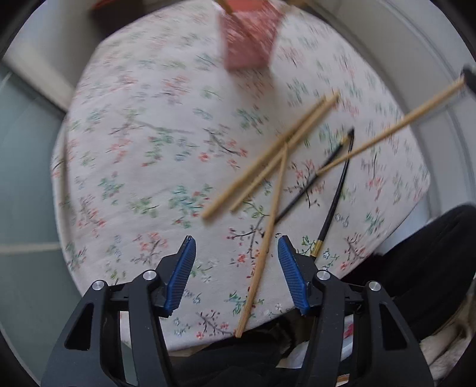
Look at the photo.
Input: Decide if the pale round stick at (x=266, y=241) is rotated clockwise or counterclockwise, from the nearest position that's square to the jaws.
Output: CW
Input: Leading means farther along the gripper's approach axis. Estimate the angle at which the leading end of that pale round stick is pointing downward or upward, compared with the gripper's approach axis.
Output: 67° up
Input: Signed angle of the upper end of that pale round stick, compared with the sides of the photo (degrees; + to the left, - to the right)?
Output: -14
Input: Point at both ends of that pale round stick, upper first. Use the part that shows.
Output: (x=286, y=143) and (x=237, y=337)
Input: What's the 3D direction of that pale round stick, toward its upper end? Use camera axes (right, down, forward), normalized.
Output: [0.24, -0.96, 0.14]
